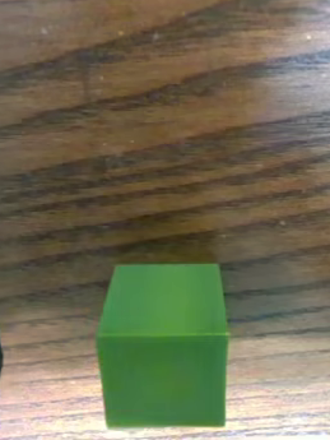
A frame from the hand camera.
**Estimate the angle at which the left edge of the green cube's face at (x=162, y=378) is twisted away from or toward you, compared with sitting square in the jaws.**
Toward me by 1°.

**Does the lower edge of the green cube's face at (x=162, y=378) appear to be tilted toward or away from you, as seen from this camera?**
Away from me.

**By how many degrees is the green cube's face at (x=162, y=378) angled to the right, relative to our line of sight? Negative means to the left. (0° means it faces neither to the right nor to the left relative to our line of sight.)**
-3

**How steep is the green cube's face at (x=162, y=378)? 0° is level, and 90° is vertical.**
3°.

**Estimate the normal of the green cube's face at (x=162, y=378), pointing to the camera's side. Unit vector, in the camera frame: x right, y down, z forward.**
[-0.04, 0.37, -0.93]

